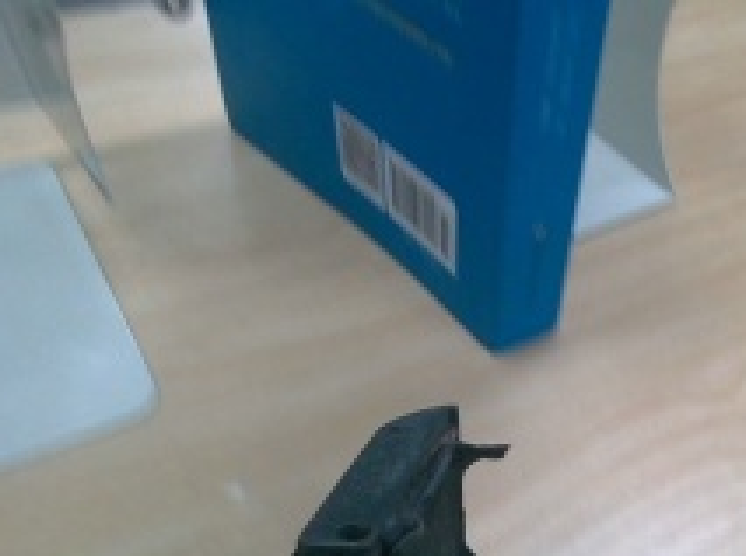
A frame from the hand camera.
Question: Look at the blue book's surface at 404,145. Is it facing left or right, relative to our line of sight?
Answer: left

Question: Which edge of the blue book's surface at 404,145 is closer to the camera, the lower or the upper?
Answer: the upper edge

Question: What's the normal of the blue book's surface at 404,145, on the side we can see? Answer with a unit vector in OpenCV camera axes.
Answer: (-0.82, 0.40, -0.40)

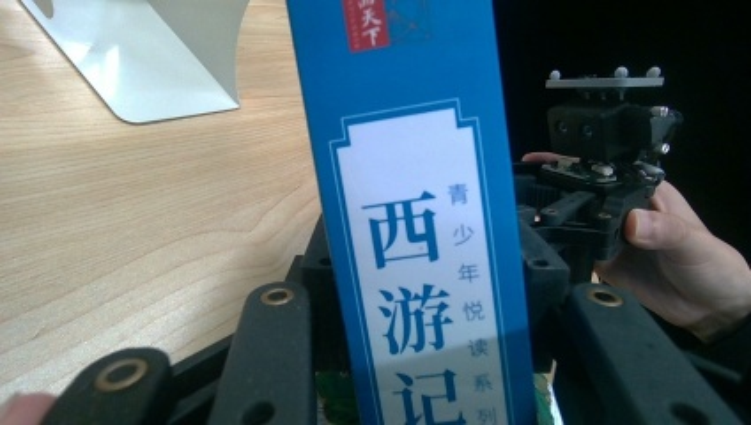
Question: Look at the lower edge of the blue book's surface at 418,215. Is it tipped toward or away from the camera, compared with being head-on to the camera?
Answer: away from the camera

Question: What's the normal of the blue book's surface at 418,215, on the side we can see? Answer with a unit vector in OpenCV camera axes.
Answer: (-0.06, 0.22, -0.97)

